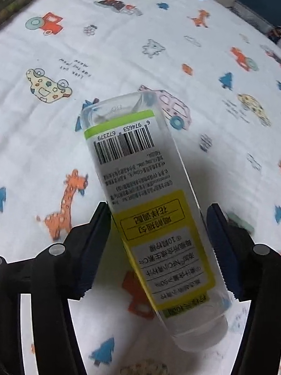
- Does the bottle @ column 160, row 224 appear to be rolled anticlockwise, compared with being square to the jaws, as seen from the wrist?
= Yes
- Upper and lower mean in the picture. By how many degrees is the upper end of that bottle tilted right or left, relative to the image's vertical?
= 21 degrees left
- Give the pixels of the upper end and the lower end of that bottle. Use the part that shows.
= column 115, row 96 and column 209, row 347
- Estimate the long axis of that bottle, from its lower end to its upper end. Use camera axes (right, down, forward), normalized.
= x=-0.33, y=-0.94, z=-0.01
